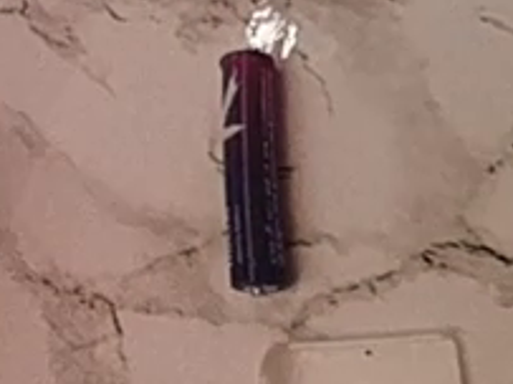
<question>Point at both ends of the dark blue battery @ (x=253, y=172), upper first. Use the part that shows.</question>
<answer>(x=250, y=51) and (x=263, y=294)</answer>
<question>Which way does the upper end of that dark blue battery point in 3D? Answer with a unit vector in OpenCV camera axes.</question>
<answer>[-0.03, -0.97, 0.23]</answer>
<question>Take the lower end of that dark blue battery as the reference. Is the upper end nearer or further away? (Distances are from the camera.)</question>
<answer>further away</answer>
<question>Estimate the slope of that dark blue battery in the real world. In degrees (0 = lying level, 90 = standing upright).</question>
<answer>1°</answer>
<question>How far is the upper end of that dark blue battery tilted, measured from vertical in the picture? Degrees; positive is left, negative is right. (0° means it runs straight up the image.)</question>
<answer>3</answer>
